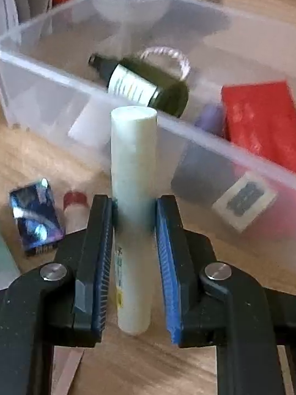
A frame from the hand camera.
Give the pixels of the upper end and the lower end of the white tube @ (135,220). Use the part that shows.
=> (133,106) and (136,334)
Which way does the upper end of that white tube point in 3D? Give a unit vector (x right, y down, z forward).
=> (0.01, -0.86, -0.50)
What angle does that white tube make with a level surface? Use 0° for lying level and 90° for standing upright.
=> 67°.
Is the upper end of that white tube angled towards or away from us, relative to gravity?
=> Away from us.
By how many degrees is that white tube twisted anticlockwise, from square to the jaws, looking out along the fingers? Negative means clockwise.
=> 1
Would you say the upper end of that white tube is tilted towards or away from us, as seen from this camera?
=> Towards us.
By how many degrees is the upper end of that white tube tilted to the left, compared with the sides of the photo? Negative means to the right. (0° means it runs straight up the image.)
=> 1
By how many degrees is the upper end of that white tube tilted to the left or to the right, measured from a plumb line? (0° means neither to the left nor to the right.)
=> 0°.
